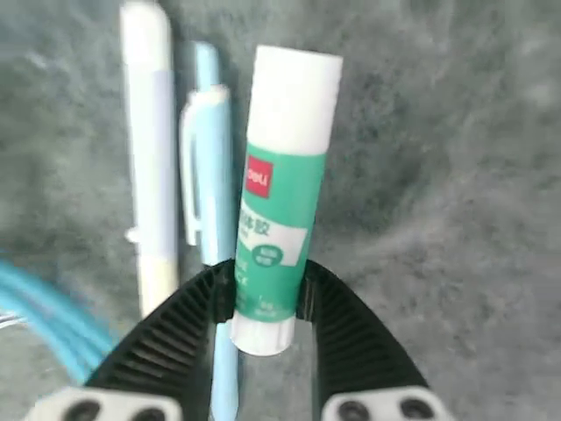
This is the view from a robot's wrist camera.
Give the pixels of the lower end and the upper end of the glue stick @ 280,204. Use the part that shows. 260,355 and 301,50
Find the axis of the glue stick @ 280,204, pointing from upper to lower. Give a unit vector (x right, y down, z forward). (-0.12, 0.89, 0.44)
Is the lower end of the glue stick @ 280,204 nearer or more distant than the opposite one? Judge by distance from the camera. more distant
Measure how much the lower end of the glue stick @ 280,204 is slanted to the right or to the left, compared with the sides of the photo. 8 degrees left
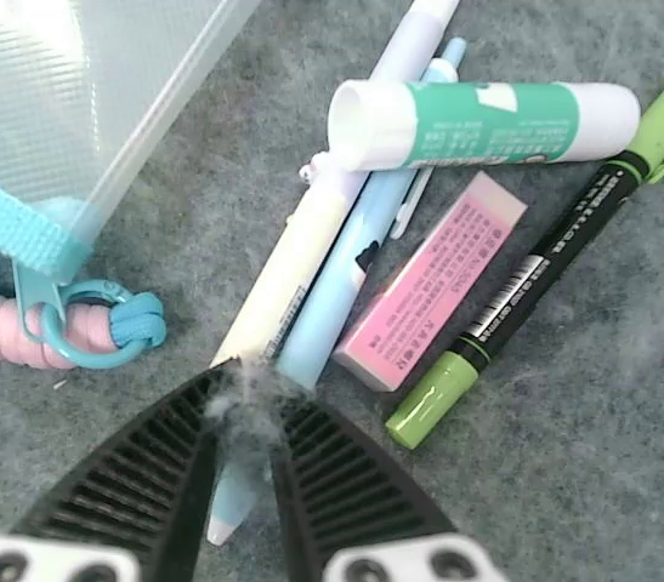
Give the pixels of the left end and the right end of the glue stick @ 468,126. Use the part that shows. 323,129 and 638,123
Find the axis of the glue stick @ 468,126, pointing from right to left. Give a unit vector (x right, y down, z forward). (-0.92, 0.11, -0.38)
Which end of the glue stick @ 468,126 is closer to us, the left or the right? left
